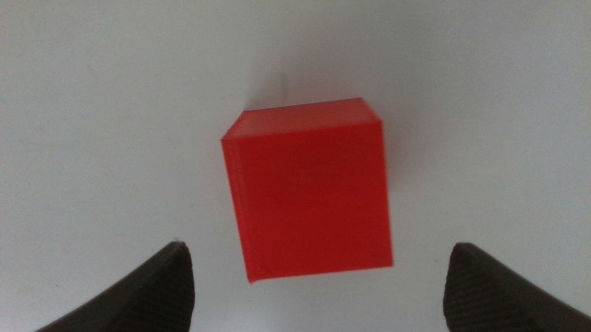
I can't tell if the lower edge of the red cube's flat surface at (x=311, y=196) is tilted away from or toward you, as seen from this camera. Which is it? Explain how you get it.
Normal (right, down, forward): (-0.01, 0.30, -0.95)
Result: Away from me
